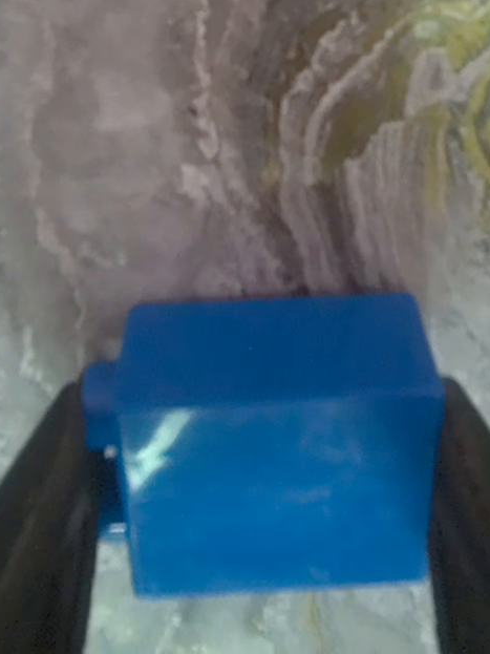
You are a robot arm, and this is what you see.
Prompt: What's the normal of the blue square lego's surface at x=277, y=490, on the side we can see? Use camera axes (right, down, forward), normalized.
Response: (-0.01, 0.63, -0.78)

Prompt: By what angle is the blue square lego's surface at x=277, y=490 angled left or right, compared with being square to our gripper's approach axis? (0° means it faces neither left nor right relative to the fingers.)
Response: 0 degrees

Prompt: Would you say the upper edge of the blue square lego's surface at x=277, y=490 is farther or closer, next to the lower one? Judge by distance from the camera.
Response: closer

